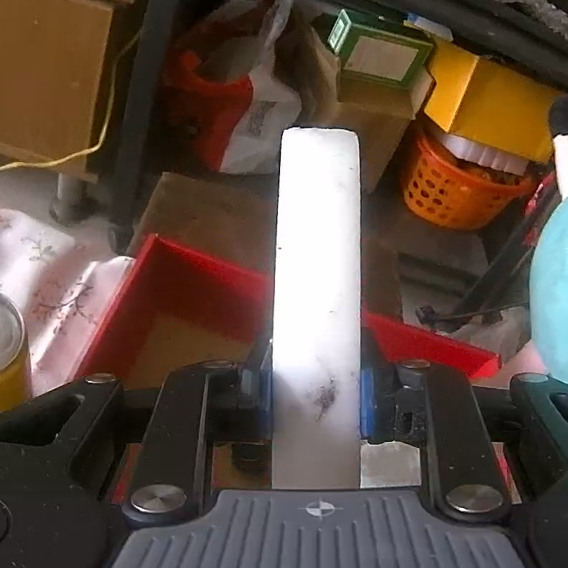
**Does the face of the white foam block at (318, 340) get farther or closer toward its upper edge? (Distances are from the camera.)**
Farther.

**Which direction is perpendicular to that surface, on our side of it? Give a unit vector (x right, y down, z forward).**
x=-0.02, y=-0.30, z=-0.95

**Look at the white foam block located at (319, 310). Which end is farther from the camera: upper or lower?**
Upper.

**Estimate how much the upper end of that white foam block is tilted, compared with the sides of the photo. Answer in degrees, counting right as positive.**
1

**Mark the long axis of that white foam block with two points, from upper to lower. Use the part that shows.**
(322, 128) and (316, 490)

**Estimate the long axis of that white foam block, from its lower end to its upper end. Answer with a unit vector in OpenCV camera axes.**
x=0.04, y=-0.95, z=0.30

